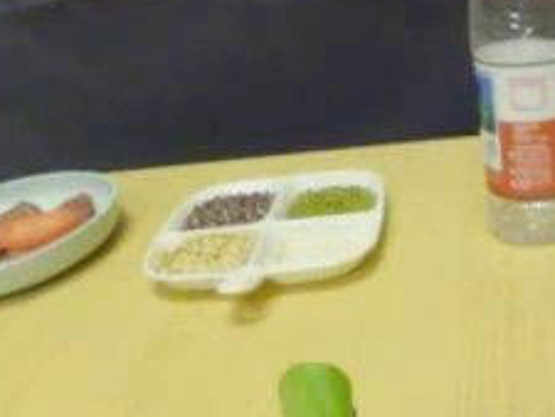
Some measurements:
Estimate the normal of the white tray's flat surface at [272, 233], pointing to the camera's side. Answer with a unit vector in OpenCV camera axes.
(-0.20, -0.89, -0.41)
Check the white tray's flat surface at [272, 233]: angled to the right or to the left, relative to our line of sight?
to the left
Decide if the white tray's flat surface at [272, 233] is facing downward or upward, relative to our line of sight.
upward
